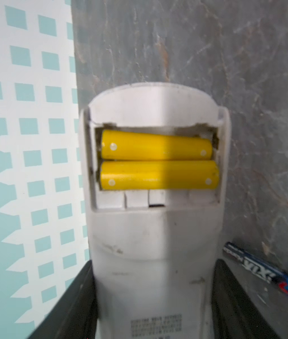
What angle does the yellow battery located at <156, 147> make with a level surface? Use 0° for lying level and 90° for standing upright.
59 deg

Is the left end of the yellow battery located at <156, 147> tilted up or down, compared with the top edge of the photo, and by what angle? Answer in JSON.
{"direction": "up", "degrees": 2}

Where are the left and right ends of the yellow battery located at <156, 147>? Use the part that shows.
<101, 145> and <212, 149>

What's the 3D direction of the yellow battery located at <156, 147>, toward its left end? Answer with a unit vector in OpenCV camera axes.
x=-1.00, y=-0.02, z=-0.04

